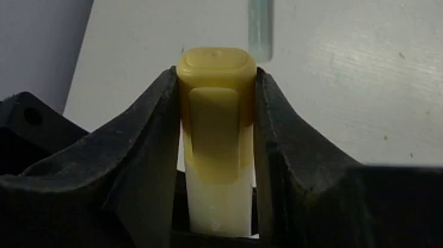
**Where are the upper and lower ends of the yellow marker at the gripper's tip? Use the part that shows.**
(216, 47) and (222, 236)

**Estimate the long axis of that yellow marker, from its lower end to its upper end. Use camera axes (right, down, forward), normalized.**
(-0.02, -0.71, -0.70)

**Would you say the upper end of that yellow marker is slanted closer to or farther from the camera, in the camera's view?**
Closer to the camera

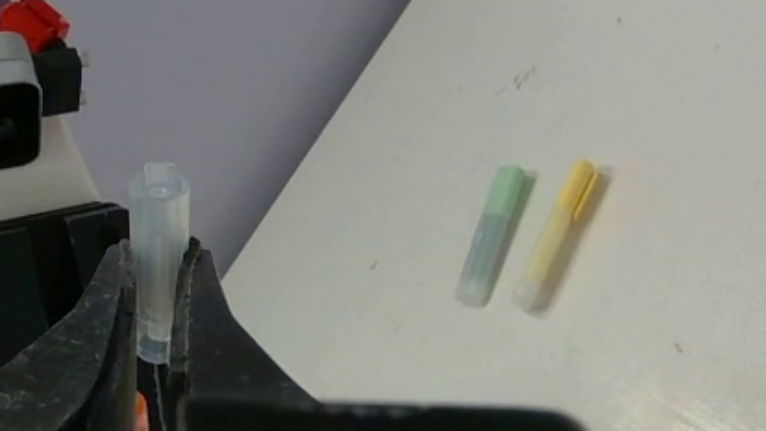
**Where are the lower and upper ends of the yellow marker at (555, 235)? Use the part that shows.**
(521, 307) and (591, 161)

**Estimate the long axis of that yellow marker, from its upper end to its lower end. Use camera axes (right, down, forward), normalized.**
(-0.43, 0.90, -0.10)

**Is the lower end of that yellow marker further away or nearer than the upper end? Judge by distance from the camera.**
Nearer

